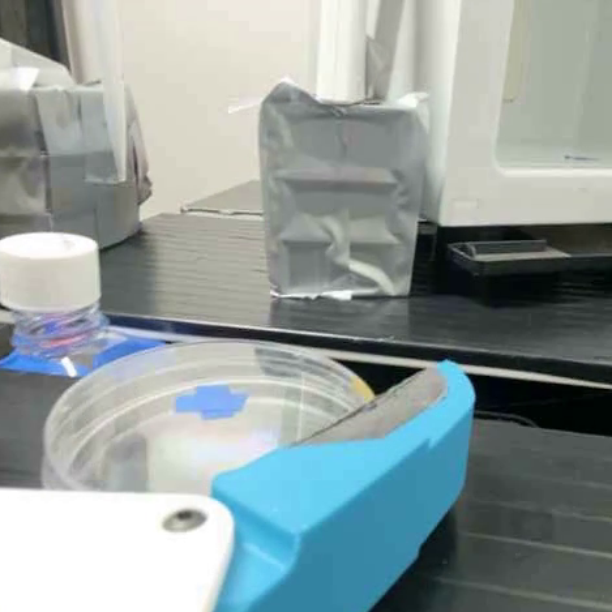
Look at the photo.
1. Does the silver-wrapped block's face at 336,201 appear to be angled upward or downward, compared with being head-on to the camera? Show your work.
Normal (right, down, forward): (-0.07, 0.37, -0.93)
Result: Down
